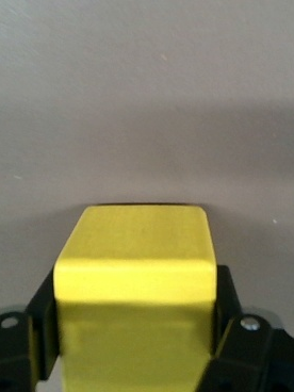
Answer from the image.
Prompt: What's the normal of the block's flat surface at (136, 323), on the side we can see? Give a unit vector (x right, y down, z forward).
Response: (-0.05, 0.28, -0.96)

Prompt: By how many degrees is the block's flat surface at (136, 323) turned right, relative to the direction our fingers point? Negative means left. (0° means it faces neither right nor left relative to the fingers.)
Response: 0

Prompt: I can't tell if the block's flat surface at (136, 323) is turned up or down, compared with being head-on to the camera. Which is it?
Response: down

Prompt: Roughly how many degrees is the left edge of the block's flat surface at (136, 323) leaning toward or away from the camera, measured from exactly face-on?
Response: 5° away

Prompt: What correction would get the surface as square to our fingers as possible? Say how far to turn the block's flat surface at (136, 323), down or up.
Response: turn it 2° up

